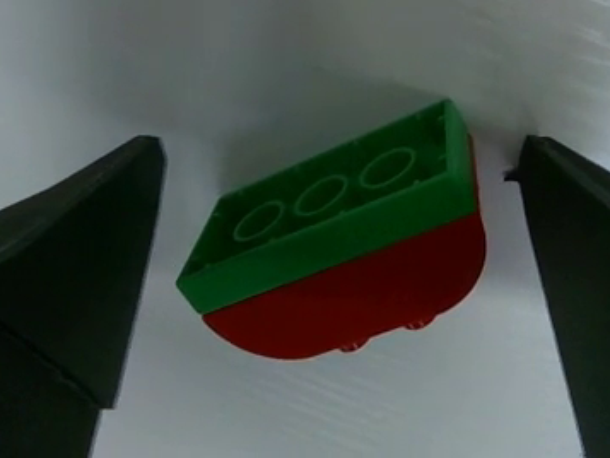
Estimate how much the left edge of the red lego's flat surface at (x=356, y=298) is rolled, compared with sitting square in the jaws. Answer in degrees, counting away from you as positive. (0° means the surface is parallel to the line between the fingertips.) 7
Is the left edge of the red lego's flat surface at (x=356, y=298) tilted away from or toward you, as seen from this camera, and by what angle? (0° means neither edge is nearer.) 8 degrees away from me.
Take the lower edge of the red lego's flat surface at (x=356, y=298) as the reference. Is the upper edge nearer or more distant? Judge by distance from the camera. Nearer.
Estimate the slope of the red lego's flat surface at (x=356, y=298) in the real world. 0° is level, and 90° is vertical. 1 degree.
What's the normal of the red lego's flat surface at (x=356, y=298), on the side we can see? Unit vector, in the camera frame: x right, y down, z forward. (-0.16, 0.60, -0.78)
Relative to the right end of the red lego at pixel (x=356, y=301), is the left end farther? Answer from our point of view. Yes.
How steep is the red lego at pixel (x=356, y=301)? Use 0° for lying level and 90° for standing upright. 0 degrees.
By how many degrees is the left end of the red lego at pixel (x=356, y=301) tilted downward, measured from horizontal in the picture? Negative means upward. 18
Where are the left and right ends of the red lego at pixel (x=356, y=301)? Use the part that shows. (x=209, y=349) and (x=496, y=254)
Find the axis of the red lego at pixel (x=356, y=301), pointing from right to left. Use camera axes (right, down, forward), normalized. (-0.86, 0.30, 0.42)
